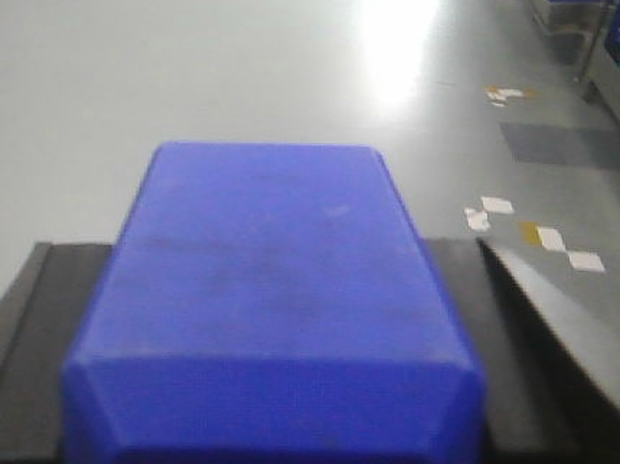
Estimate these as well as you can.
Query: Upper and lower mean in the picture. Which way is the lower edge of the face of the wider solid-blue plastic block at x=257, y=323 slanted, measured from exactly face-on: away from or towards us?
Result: towards
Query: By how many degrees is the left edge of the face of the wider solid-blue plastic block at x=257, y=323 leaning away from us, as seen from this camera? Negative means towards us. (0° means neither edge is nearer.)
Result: -1
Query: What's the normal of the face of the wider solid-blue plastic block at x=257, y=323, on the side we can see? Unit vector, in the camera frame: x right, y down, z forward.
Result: [0.04, -0.84, -0.55]
